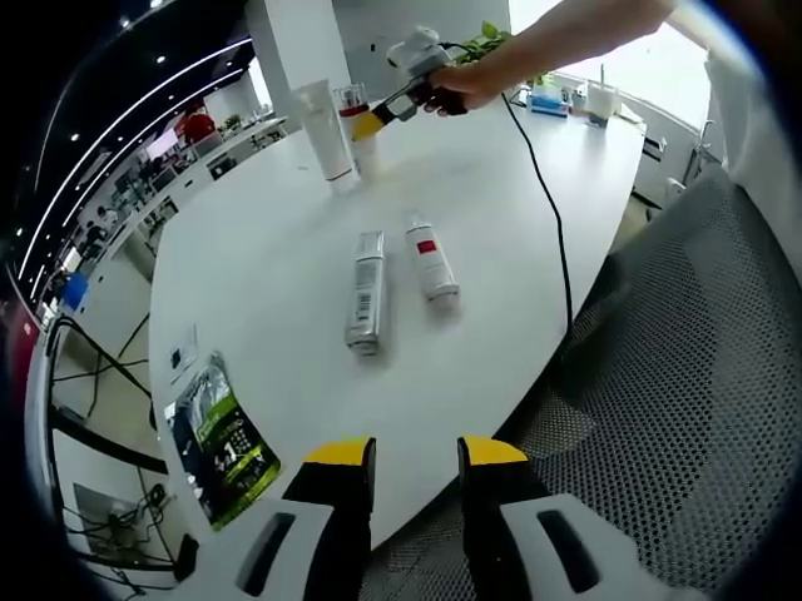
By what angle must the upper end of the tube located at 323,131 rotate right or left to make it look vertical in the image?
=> turn it 24 degrees right
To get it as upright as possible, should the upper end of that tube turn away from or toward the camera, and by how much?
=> turn it 2 degrees toward the camera
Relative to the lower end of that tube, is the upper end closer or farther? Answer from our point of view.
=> closer
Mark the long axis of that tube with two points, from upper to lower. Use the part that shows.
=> 303,86 and 343,177
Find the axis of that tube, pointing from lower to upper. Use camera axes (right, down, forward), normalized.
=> x=-0.27, y=-0.60, z=-0.75
